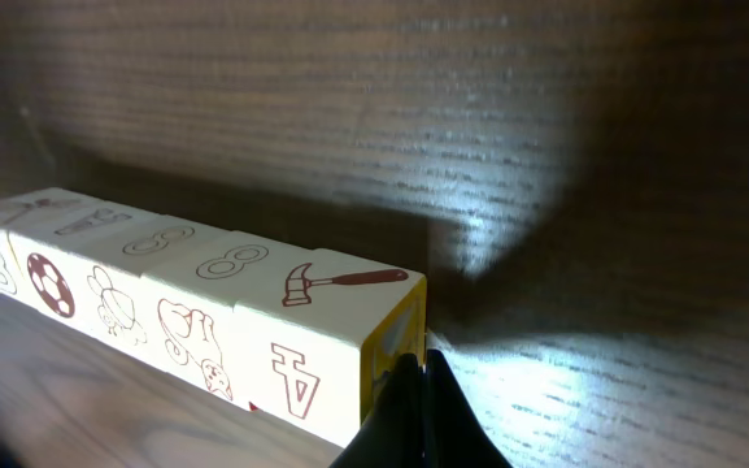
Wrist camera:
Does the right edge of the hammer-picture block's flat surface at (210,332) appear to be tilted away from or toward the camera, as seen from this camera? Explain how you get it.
Normal (right, down, forward): x=-0.49, y=0.33, z=-0.81
Result: toward
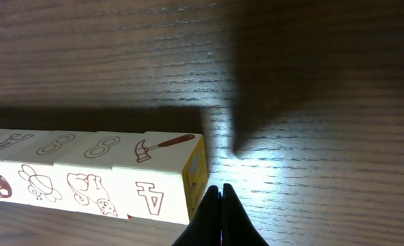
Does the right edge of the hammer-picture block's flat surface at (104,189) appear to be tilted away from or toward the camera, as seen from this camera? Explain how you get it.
Normal (right, down, forward): x=-0.25, y=0.40, z=-0.88
Result: toward
